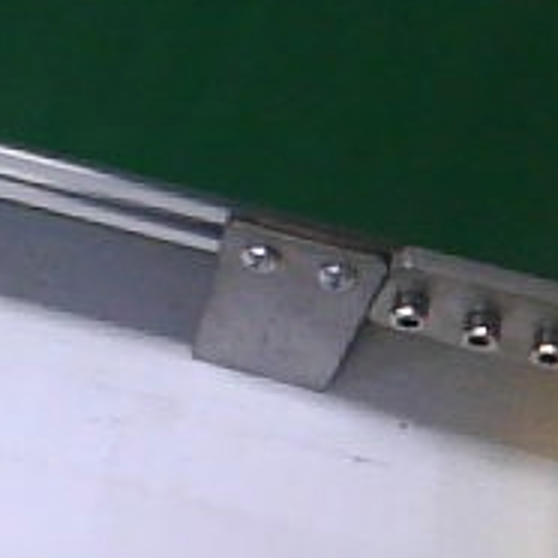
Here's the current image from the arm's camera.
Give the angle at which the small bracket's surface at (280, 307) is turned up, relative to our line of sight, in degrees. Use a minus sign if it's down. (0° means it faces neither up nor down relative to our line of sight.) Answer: -62
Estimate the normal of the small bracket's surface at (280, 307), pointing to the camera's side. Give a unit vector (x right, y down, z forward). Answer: x=-0.20, y=0.86, z=-0.47
